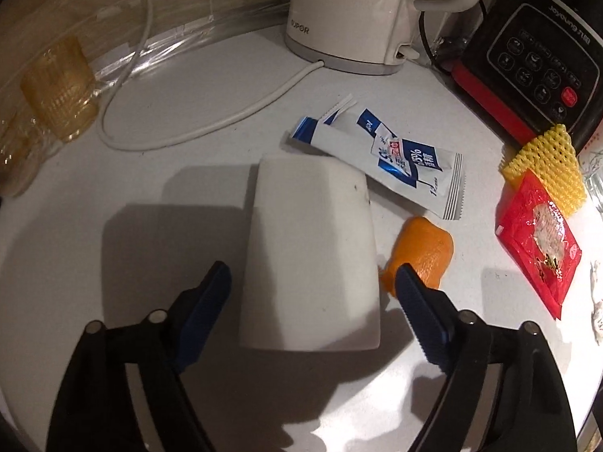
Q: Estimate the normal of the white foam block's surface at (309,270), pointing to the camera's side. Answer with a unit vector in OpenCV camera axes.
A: (0.08, -0.34, -0.94)
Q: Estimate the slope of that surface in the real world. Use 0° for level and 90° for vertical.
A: 5 deg
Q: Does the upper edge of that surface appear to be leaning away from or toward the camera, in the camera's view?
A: Away
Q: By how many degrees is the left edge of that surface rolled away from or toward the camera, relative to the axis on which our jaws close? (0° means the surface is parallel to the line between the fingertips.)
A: 6 deg toward
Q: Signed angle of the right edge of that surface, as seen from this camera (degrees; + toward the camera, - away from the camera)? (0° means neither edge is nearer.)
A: -6
